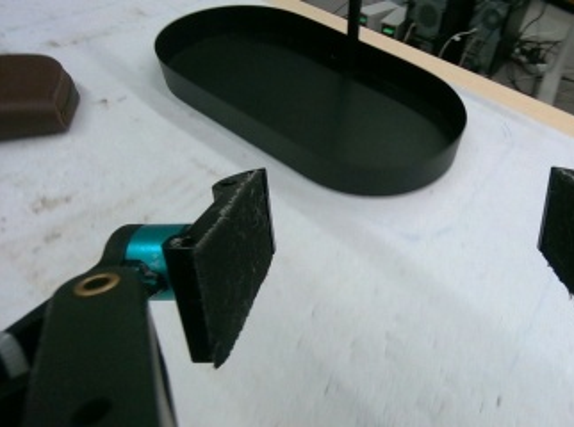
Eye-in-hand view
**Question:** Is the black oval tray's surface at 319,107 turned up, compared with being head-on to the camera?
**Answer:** Yes.

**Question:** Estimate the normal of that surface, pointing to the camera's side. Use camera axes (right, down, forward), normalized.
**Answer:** (-0.08, -0.64, -0.76)

